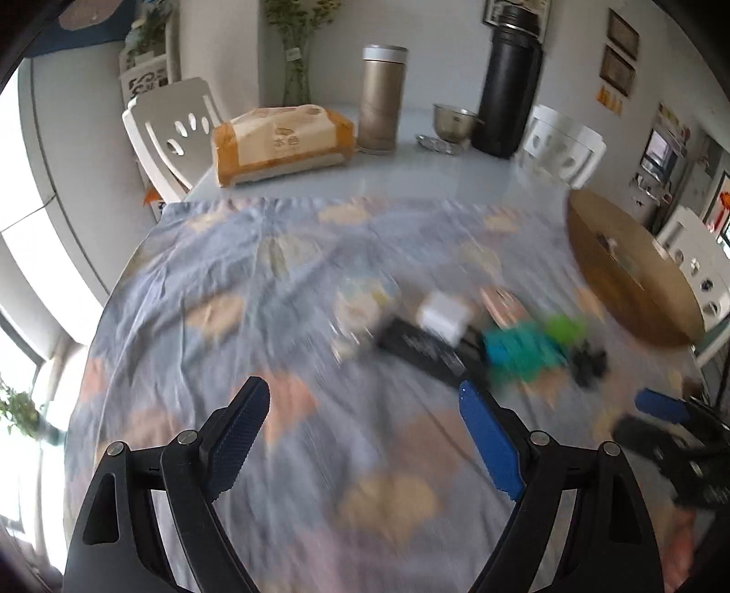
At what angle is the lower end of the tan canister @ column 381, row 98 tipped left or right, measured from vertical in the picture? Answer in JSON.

{"direction": "left", "degrees": 8}

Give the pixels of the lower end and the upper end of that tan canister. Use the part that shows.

column 374, row 153 and column 389, row 45

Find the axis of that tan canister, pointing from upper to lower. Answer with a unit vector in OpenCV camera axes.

[-0.11, 0.67, 0.73]

